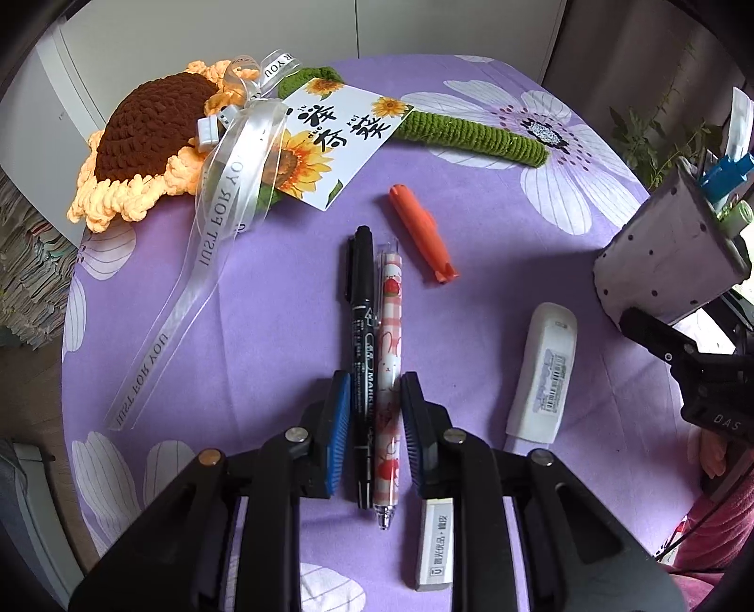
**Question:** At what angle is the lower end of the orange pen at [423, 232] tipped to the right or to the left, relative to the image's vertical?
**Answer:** 28 degrees right

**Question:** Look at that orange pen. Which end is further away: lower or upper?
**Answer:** upper

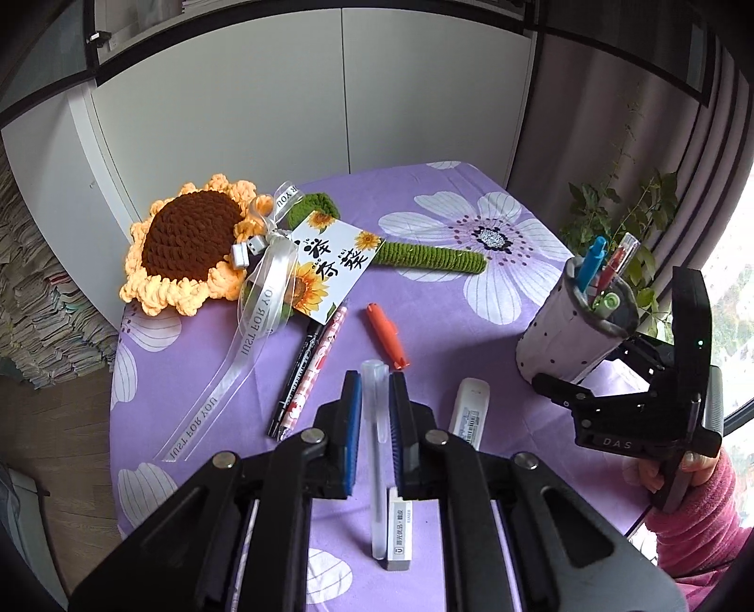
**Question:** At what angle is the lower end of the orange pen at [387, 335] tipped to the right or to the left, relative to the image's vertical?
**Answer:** 27 degrees right

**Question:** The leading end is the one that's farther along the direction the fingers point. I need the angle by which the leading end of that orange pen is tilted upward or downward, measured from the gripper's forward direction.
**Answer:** 39 degrees up

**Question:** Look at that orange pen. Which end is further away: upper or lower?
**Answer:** upper

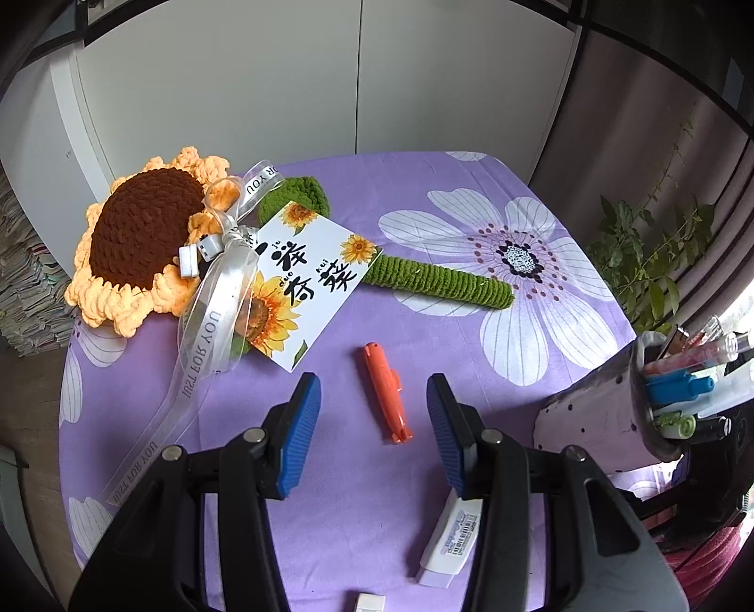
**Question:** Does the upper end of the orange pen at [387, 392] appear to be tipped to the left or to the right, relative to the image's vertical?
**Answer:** left

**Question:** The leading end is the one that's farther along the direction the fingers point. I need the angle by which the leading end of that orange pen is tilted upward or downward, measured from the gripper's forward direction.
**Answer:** 47 degrees up

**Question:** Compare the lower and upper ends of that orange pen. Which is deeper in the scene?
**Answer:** upper

